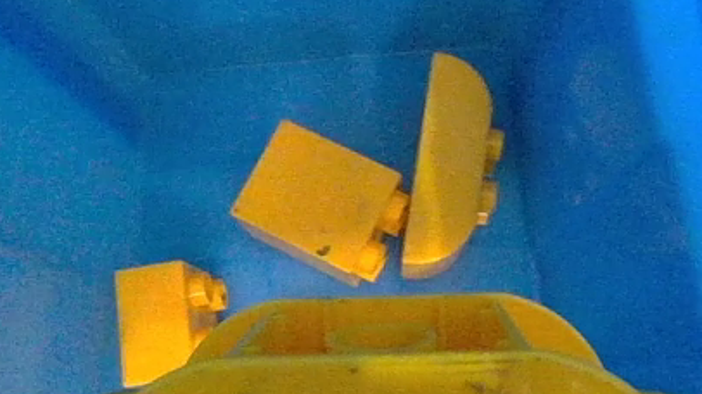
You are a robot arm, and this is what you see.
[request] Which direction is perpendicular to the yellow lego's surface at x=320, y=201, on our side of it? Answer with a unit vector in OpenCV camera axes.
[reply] [-0.05, -0.20, -0.98]
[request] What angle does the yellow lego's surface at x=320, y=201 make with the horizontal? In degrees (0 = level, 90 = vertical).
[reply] 4 degrees
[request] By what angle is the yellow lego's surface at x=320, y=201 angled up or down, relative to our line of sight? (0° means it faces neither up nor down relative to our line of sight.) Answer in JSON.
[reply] {"direction": "up", "degrees": 11}
